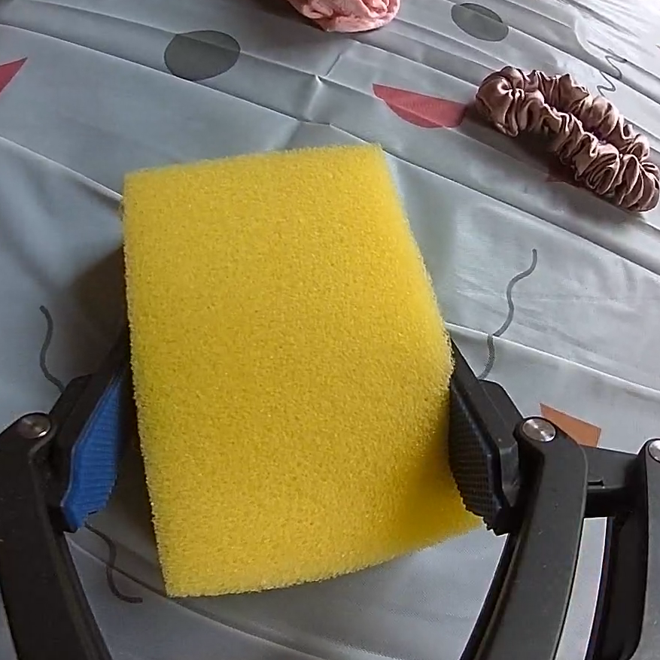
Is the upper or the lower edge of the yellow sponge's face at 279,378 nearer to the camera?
the lower edge
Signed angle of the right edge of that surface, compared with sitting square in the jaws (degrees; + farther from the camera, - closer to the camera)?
4
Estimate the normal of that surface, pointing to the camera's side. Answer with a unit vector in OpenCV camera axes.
[0.15, -0.32, -0.93]
